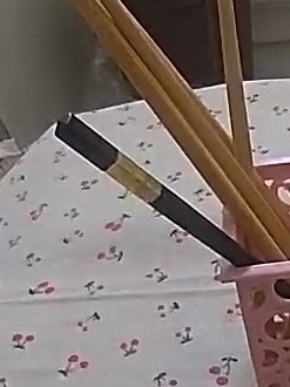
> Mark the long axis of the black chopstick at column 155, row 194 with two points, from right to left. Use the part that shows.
column 253, row 268 and column 57, row 120
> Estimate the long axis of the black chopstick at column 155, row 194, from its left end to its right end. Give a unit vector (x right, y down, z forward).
x=0.71, y=0.53, z=0.45
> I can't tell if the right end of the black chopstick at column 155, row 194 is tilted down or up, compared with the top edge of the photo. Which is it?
Down
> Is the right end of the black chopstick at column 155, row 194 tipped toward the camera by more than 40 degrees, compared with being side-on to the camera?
No
